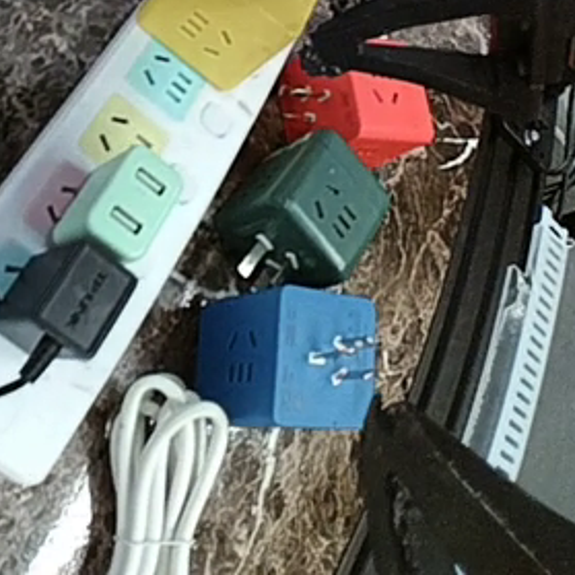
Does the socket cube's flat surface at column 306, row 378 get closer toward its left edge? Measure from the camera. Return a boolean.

true

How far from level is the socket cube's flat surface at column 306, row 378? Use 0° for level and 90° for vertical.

2°

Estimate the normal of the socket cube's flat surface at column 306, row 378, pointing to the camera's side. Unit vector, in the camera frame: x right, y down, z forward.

(0.64, -0.14, -0.76)

